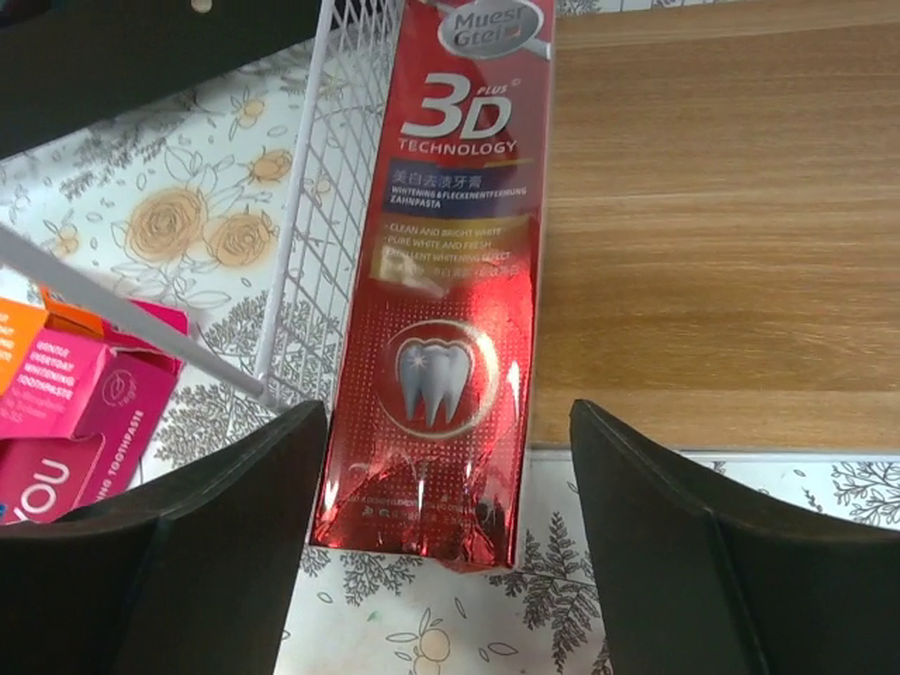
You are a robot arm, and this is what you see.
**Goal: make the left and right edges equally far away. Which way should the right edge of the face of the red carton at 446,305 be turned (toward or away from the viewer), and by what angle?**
Turn it away from the viewer by 6°

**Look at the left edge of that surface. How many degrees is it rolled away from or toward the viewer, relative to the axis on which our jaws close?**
Away from the viewer by 5°

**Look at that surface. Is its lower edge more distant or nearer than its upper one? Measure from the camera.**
Nearer

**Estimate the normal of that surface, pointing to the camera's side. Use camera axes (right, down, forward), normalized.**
(-0.09, -0.36, -0.93)

